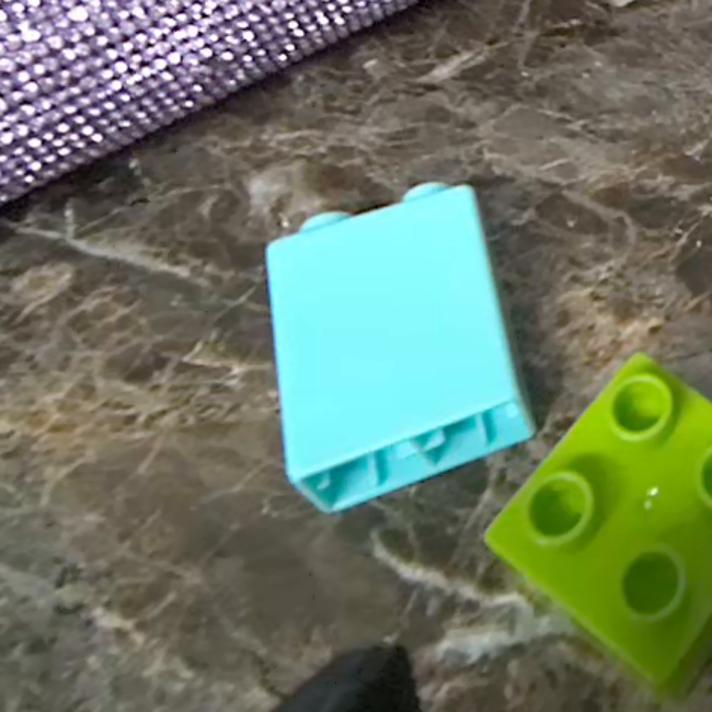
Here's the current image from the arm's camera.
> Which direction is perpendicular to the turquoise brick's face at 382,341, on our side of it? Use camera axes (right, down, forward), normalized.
(-0.32, -0.40, -0.86)
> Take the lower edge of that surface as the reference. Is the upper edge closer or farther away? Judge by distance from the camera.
farther away
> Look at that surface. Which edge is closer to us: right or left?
right
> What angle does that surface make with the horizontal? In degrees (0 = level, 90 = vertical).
2 degrees
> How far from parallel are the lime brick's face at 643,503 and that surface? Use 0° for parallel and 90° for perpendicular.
2 degrees
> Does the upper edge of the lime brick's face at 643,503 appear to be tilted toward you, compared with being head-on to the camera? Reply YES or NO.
NO
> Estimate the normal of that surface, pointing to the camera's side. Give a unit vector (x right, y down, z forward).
(-0.29, -0.42, -0.86)
